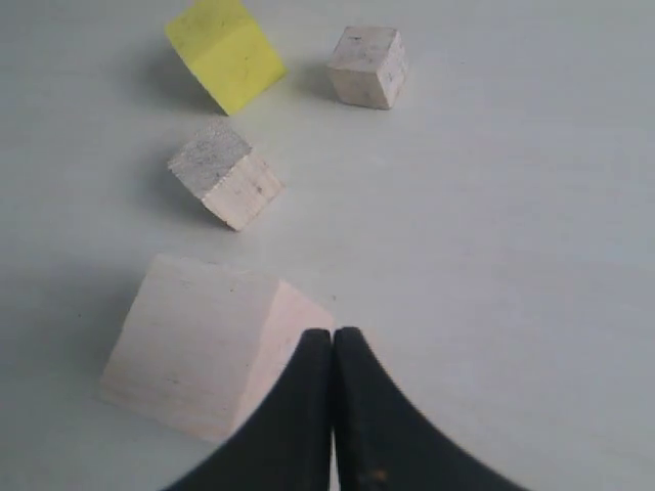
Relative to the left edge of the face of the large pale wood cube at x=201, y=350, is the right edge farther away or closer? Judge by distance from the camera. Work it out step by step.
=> Normal (right, down, forward): [-0.32, -0.35, -0.88]
Result: Closer
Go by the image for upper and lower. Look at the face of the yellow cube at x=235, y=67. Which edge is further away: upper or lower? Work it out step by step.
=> Normal (right, down, forward): [0.50, 0.69, -0.52]
Result: The lower edge
